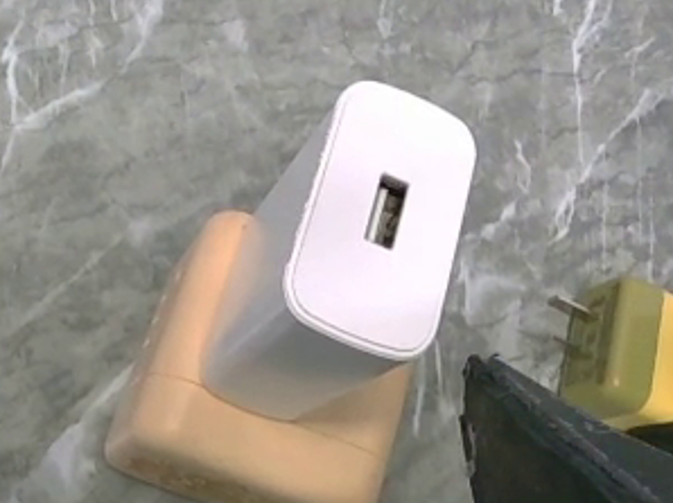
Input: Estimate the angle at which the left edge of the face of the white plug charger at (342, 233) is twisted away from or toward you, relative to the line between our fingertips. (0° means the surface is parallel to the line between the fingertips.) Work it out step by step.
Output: Normal (right, down, forward): [0.35, -0.34, -0.87]
Line between the fingertips: [1.00, 0.01, 0.08]
Result: 16° toward.
